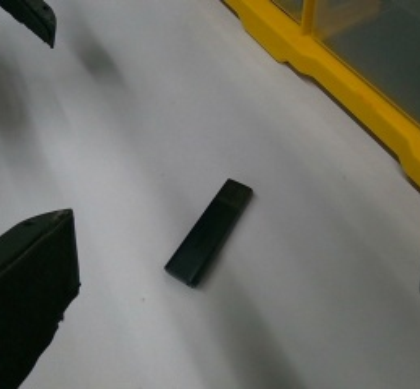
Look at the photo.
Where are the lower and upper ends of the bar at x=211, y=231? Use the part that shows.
x=178, y=279 and x=243, y=183
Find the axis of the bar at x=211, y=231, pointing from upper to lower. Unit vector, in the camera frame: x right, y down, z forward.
[-0.54, 0.74, -0.40]
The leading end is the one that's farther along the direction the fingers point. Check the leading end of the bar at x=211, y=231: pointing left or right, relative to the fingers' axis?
Right
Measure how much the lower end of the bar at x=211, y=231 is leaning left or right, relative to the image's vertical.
Left by 34 deg
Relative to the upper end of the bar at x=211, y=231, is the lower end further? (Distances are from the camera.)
No
